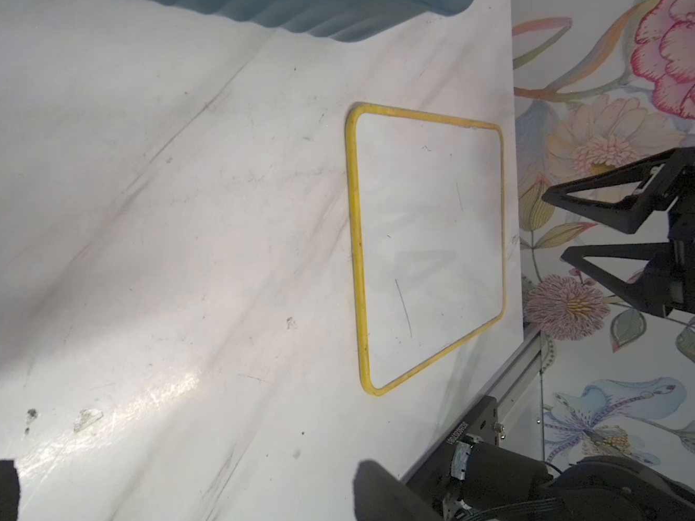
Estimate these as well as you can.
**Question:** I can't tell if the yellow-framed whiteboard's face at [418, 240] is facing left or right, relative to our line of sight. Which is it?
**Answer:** Right

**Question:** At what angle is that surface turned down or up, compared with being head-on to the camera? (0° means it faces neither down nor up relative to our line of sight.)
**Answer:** 3 degrees up

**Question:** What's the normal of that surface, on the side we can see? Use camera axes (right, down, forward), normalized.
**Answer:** x=0.84, y=0.00, z=-0.54

